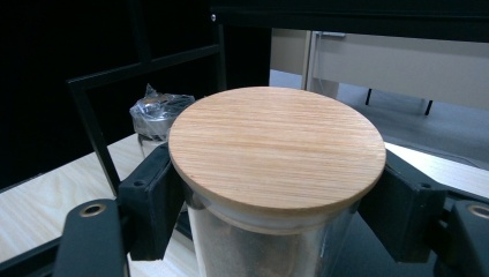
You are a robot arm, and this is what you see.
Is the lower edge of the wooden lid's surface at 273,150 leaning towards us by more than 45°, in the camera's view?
Yes.

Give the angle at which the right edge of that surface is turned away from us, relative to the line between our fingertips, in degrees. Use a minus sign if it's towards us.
0

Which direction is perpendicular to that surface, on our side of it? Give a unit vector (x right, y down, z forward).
x=0.00, y=-0.83, z=-0.56

